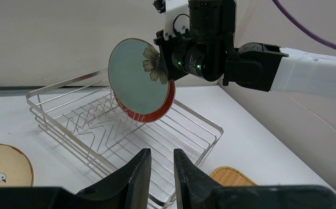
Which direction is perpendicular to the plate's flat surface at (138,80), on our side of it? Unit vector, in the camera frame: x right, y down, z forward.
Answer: (-0.32, 0.36, -0.87)
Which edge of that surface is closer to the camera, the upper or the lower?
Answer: upper
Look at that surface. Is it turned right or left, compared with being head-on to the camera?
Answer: left
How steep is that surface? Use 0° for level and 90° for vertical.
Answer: 85°
